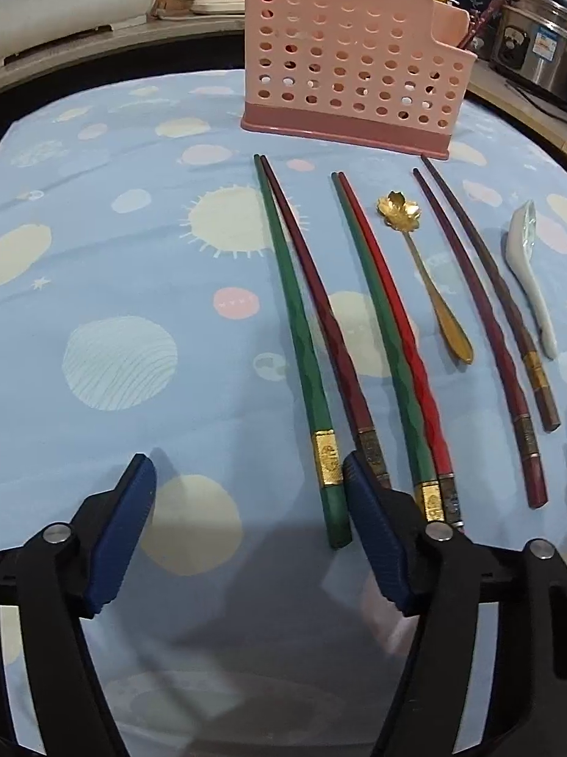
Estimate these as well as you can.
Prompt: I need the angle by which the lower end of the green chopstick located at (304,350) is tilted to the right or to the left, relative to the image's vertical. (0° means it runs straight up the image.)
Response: 12 deg to the right

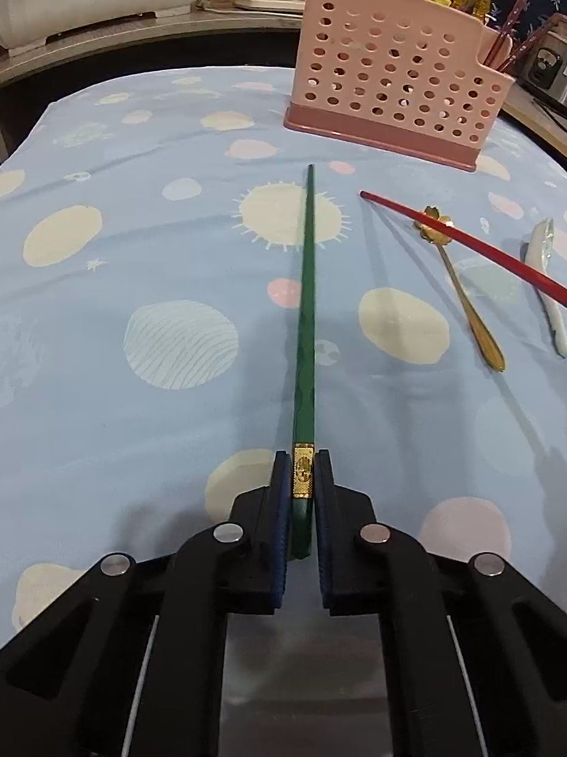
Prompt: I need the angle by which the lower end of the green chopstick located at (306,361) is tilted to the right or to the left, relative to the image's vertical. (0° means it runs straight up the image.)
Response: 1 deg to the left

